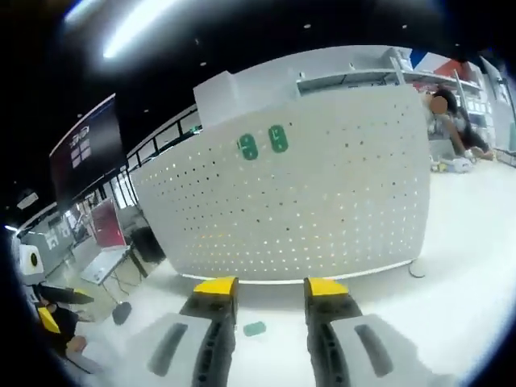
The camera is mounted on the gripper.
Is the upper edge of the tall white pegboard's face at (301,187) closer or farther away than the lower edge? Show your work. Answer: Normal (right, down, forward): (-0.29, 0.34, -0.90)
Result: Closer
